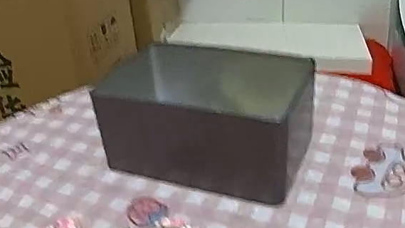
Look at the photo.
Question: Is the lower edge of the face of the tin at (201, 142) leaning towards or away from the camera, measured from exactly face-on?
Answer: away from the camera

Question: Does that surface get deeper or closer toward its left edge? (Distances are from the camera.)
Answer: deeper

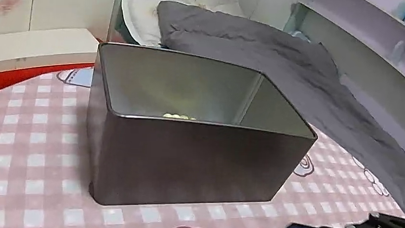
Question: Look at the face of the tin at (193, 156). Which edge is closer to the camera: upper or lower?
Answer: the upper edge

